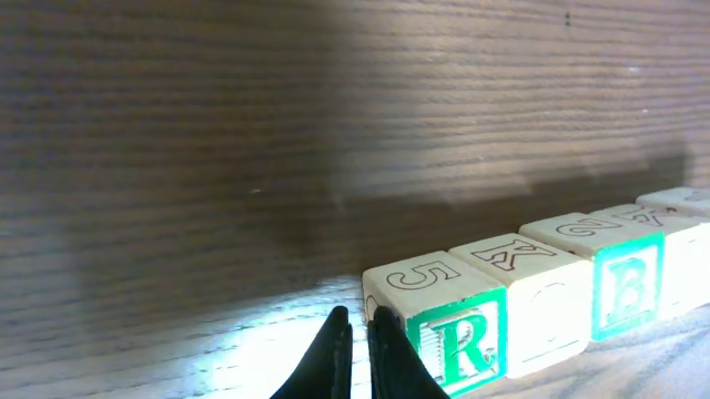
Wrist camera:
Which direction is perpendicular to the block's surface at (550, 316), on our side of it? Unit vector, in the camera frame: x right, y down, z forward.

x=0.32, y=0.10, z=-0.94

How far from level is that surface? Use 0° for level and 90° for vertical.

5 degrees

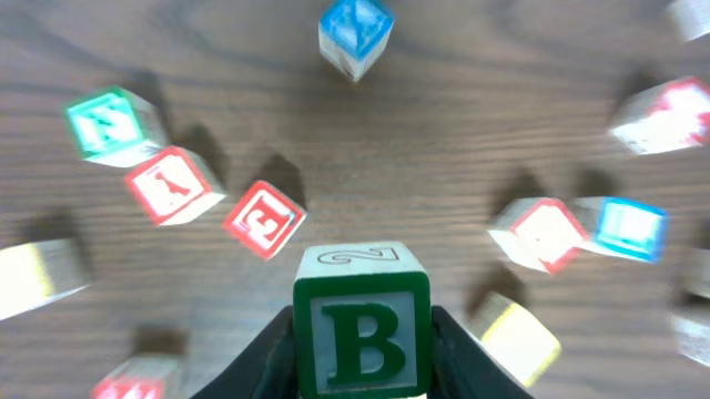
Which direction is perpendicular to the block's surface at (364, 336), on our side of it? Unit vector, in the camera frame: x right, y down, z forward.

x=0.09, y=0.08, z=-0.99

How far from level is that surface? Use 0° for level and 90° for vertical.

7 degrees

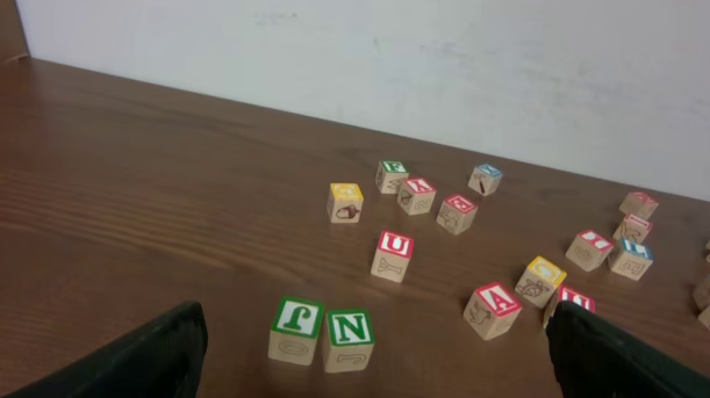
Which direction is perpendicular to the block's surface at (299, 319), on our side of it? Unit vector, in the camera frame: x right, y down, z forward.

x=0.17, y=-0.81, z=-0.56

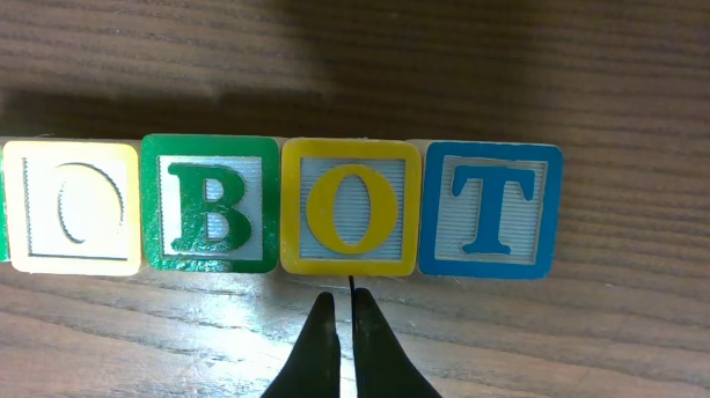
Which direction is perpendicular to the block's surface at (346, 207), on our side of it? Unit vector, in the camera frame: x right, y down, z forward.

x=0.04, y=0.17, z=-0.98

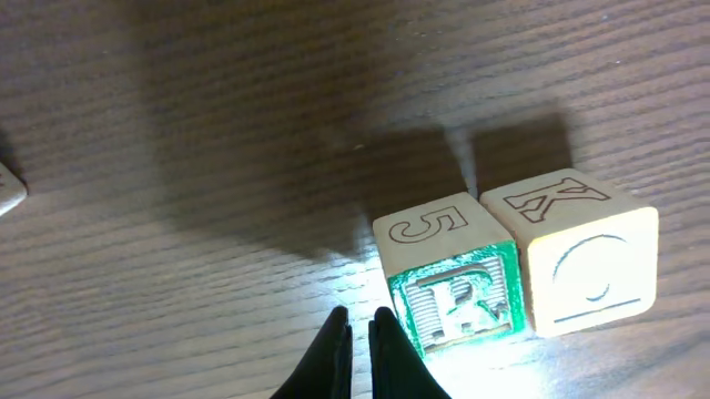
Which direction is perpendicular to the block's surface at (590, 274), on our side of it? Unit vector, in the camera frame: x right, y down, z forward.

x=0.05, y=0.36, z=-0.93

